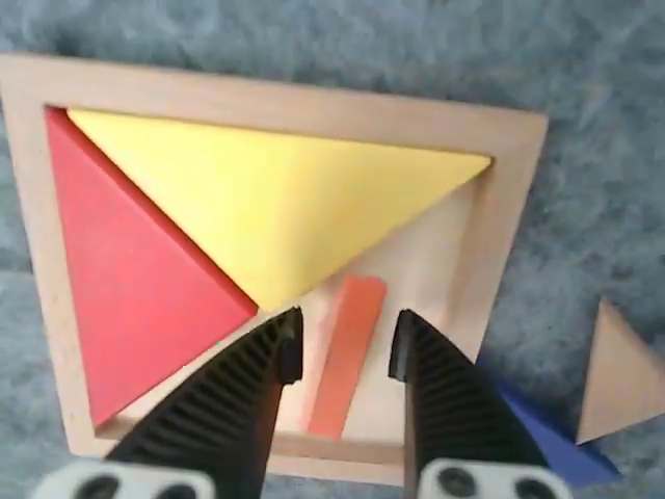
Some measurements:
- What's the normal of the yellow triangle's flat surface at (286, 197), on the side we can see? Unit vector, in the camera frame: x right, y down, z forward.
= [-0.01, 0.43, -0.90]
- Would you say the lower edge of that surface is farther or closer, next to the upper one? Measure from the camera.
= farther
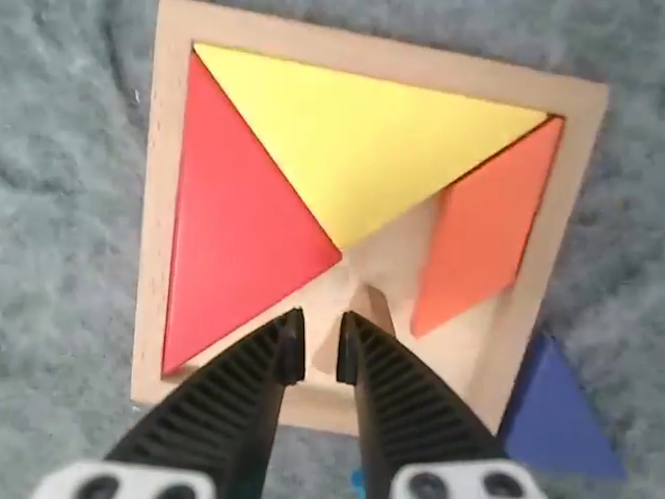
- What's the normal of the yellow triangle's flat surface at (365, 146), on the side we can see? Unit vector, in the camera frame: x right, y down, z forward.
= [0.03, 0.32, -0.95]
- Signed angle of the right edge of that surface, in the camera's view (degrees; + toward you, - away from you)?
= -5
